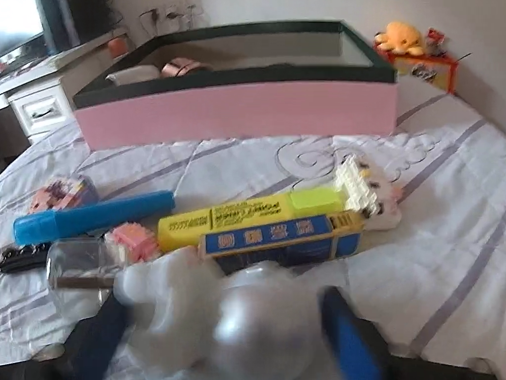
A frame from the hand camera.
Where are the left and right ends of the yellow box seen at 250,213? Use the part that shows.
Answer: 156,233 and 344,193
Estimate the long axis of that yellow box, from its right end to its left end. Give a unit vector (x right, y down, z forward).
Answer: (-0.98, 0.21, -0.03)
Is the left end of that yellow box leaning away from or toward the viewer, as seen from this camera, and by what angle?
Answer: 0 degrees
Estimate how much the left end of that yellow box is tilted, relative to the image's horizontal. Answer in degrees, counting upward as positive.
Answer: -12
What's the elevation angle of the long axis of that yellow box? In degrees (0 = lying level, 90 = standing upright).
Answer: 3 degrees
